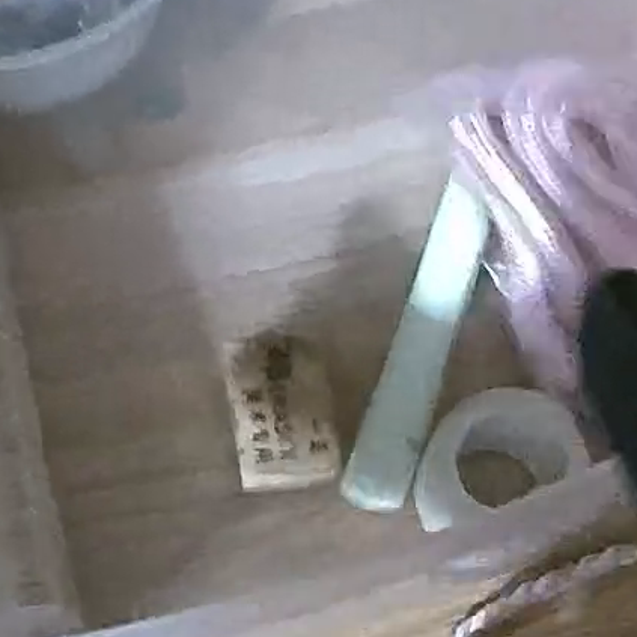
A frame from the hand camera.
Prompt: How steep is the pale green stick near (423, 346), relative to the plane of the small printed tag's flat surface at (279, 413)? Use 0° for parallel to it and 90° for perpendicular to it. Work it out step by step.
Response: Ends: upper (476, 178); lower (365, 511)
Axis, lower to upper (right, down, forward): x=0.33, y=-0.82, z=0.47
Other normal: x=0.11, y=-0.47, z=-0.88
Result: 0°

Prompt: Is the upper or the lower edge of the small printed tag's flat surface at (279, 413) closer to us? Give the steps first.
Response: Normal (right, down, forward): x=0.11, y=-0.47, z=-0.88
Result: The lower edge

